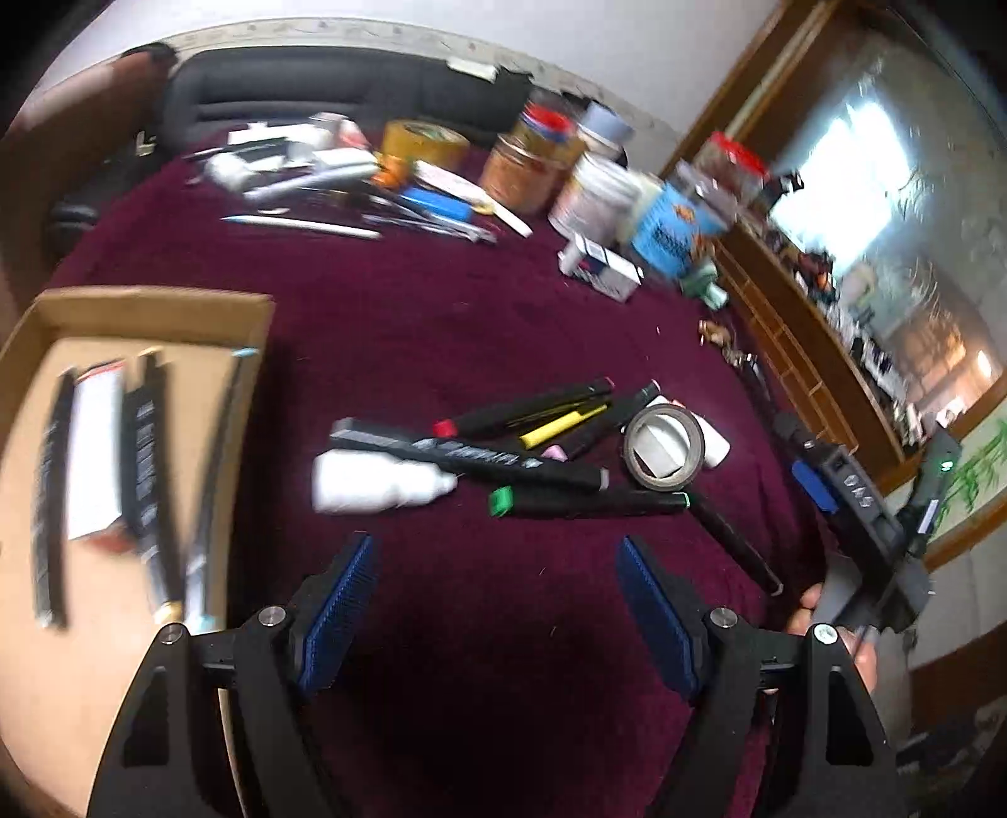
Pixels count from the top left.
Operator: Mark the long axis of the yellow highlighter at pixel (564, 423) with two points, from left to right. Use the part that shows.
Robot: (522, 445) and (605, 402)
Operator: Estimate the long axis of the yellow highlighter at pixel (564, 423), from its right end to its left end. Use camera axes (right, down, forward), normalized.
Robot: x=-0.72, y=0.30, z=-0.62
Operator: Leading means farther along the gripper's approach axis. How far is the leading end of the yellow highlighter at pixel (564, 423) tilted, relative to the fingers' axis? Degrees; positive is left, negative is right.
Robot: -49
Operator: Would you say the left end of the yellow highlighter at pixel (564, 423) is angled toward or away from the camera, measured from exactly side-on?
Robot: toward
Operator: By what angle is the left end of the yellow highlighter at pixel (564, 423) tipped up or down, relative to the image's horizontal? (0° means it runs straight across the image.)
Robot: 27° down
